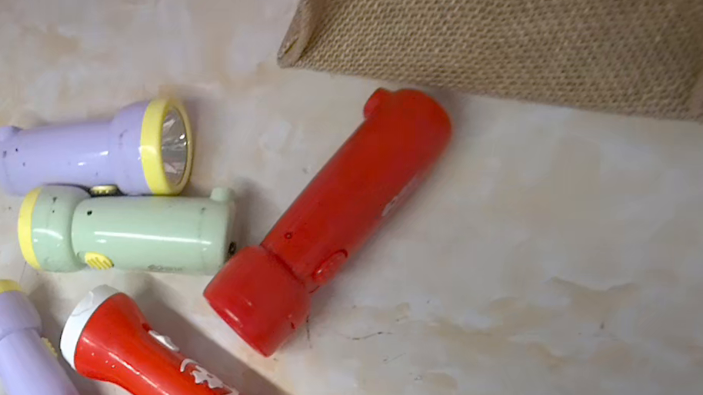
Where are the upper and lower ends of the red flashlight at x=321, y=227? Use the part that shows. x=430, y=96 and x=235, y=331
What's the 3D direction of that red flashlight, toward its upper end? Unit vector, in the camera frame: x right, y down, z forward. [0.60, -0.70, 0.40]
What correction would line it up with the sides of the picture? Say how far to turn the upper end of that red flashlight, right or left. Turn it 40° left.
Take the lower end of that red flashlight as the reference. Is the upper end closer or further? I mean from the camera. Further.
